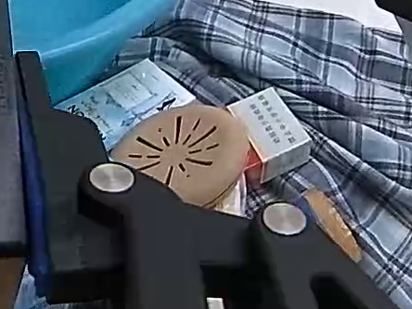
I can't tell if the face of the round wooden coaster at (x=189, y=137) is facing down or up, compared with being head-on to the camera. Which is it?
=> up
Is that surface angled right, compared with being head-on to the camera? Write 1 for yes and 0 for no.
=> 0
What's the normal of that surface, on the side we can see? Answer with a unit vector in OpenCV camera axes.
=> [-0.21, -0.60, -0.77]
